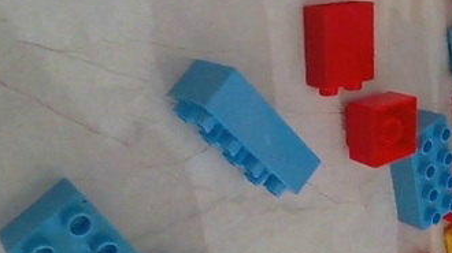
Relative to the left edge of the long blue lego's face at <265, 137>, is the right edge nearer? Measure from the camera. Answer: Nope
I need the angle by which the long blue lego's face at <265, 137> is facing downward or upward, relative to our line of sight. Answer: 15 degrees downward
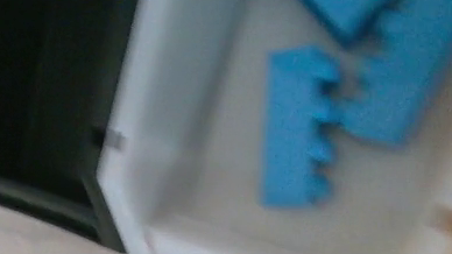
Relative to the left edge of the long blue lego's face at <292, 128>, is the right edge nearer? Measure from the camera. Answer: Yep
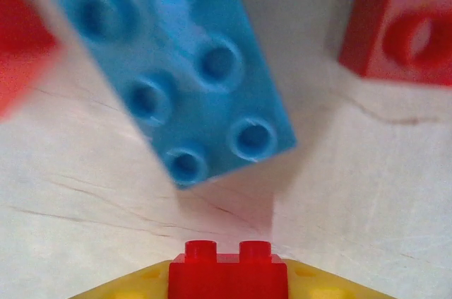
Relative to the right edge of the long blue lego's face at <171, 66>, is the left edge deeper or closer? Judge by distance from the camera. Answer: Deeper
